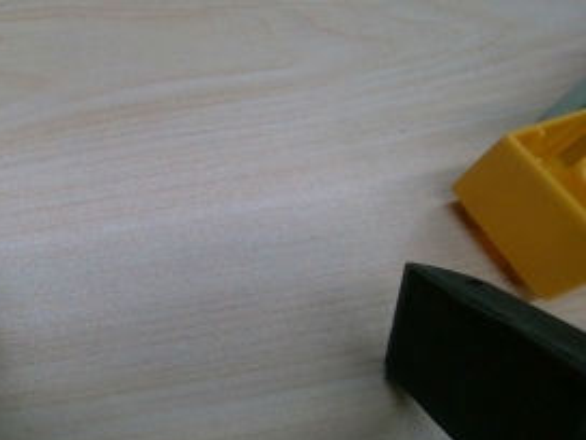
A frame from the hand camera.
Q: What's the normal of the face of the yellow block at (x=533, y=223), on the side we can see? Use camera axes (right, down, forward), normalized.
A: (-0.83, 0.22, -0.52)
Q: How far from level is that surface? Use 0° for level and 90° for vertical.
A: 85 degrees.
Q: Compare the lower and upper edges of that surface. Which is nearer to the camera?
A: Upper.
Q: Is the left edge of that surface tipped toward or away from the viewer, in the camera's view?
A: Away.
